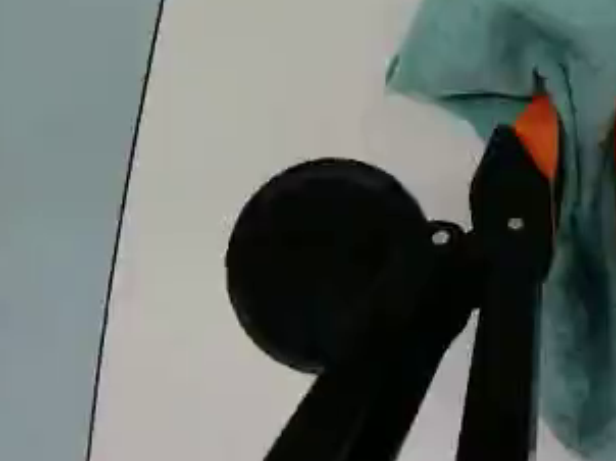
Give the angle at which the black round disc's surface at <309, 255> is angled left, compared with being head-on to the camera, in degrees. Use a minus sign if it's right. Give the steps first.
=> Normal (right, down, forward): (-0.48, 0.27, -0.83)
Result: 30
